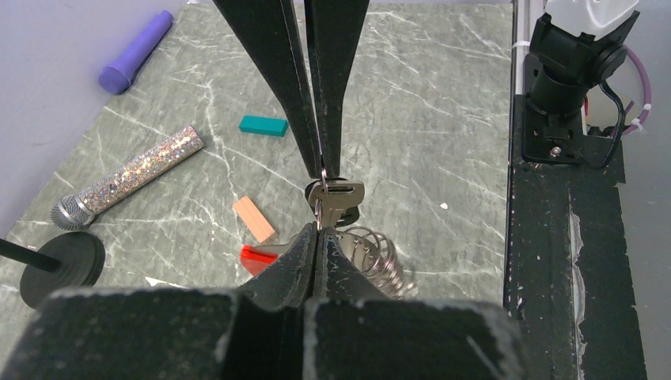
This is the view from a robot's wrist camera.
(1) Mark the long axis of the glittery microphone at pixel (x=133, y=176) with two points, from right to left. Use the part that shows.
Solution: (x=197, y=133) and (x=57, y=225)
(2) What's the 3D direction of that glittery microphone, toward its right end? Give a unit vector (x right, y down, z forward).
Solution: (0.76, -0.60, 0.25)
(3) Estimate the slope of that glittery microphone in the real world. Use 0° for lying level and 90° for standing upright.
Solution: 2 deg
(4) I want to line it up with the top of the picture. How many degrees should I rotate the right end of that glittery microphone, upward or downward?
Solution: turn it down by 33 deg
